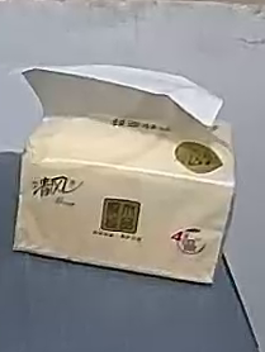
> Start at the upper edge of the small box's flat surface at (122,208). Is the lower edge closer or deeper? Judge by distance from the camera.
Deeper.
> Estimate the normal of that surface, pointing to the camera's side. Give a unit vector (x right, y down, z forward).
[-0.09, 0.45, -0.89]
